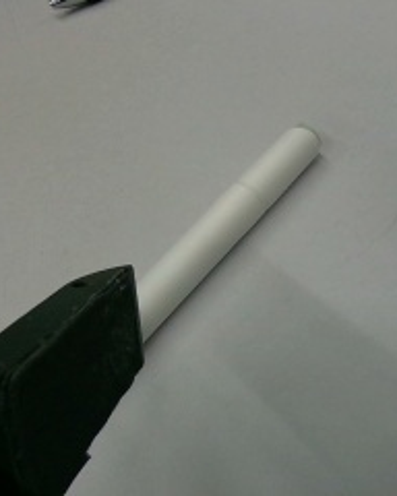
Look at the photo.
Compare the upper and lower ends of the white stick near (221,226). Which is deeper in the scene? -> Upper
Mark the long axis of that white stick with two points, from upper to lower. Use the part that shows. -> (312,132) and (126,326)
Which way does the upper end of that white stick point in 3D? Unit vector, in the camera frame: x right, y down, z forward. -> [0.67, -0.73, 0.11]
